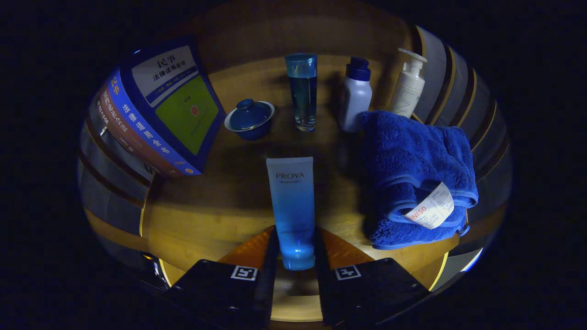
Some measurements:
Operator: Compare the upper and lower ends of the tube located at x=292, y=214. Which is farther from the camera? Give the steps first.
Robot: Ends: lower x=300, y=270; upper x=286, y=157
Axis, upper to lower (right, down, forward): x=0.09, y=0.99, z=0.07
Result: lower
